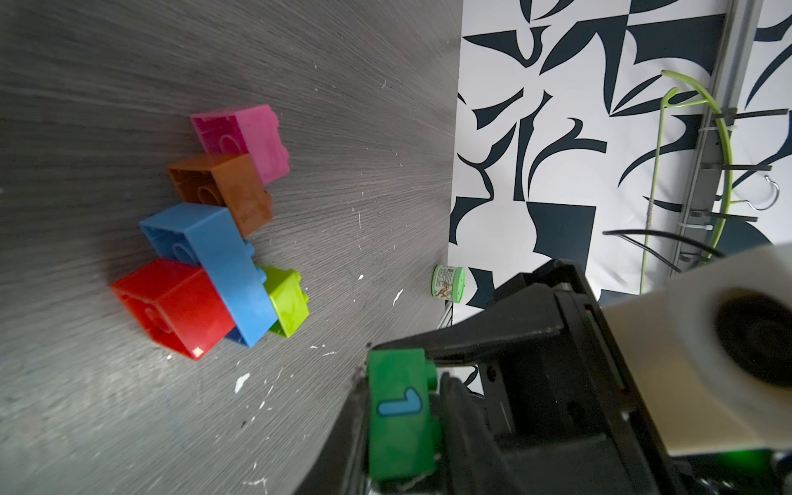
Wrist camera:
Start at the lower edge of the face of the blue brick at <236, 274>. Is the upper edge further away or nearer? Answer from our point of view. nearer
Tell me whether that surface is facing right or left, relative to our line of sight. right
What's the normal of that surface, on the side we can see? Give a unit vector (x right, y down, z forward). (0.91, 0.14, -0.39)
